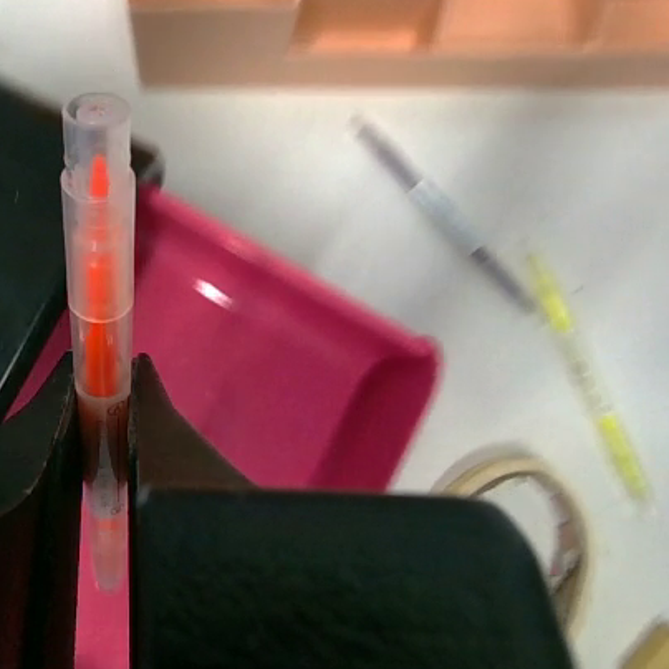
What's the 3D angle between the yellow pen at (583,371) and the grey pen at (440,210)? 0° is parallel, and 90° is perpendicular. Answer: 20 deg.
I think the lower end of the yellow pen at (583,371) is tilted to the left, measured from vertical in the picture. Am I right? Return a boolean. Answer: False
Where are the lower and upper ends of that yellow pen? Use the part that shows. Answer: (642,501) and (530,254)
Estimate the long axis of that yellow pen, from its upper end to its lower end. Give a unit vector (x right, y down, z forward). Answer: x=0.34, y=0.94, z=-0.03
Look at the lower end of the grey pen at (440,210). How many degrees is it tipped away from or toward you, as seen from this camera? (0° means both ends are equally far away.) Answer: Away by 1 deg.
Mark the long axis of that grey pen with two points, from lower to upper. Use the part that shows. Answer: (532,310) and (353,117)
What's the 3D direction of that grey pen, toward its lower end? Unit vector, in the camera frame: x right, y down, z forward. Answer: x=0.63, y=0.77, z=0.06
